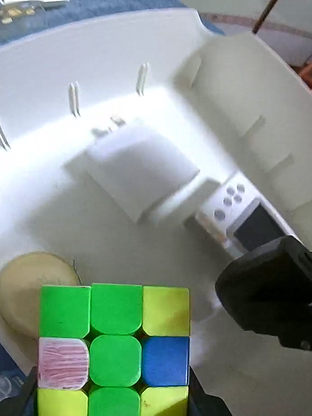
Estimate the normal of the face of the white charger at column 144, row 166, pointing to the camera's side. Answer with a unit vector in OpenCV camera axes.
x=0.24, y=-0.34, z=-0.91

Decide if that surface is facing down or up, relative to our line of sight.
Up.

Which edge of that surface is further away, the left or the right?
Right.

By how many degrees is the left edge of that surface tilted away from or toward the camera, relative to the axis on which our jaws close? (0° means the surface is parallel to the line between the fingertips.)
Toward by 4°.

